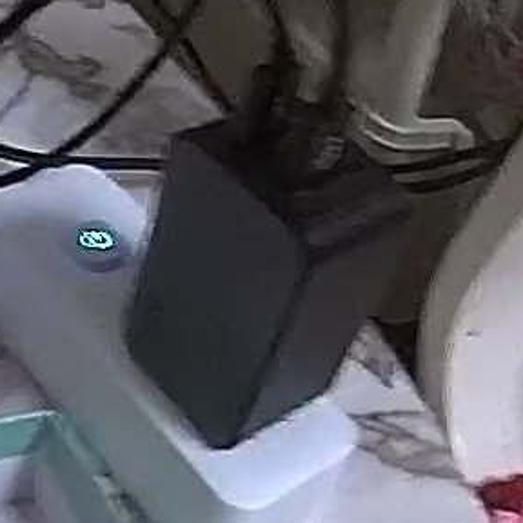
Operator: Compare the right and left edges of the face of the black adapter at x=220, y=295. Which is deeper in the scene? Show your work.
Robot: Normal (right, down, forward): (-0.66, 0.32, -0.68)
Result: Left.
